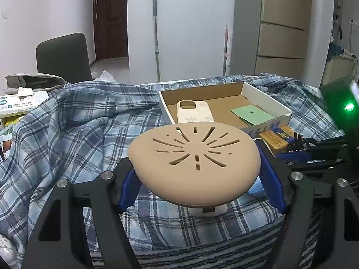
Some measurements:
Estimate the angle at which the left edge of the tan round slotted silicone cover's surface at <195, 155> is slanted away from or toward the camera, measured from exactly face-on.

2° away

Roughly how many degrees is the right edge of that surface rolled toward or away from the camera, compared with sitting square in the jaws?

1° toward

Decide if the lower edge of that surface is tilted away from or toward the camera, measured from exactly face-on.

toward

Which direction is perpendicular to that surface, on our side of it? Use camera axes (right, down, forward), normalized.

x=-0.06, y=-0.84, z=-0.55

